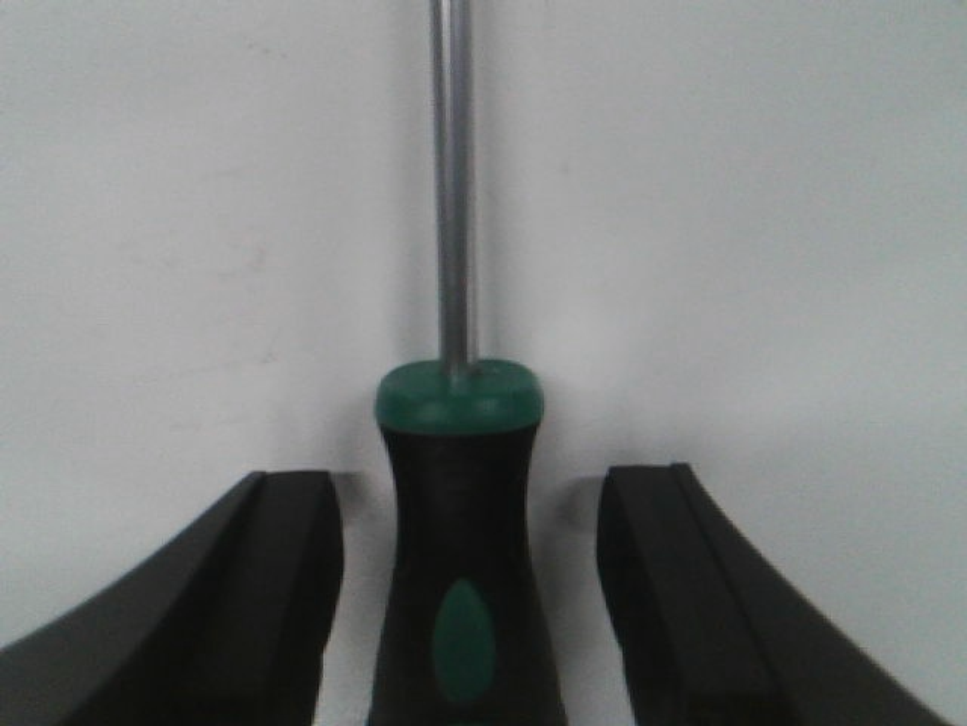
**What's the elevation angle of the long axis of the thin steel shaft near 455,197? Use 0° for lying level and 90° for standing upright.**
2 degrees.

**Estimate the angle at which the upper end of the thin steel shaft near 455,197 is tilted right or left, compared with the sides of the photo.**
Left by 1 degree.

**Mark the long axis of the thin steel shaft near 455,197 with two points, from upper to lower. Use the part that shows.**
451,0 and 459,375

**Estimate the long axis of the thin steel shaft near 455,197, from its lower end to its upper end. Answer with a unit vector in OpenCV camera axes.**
(-0.02, -0.98, -0.19)

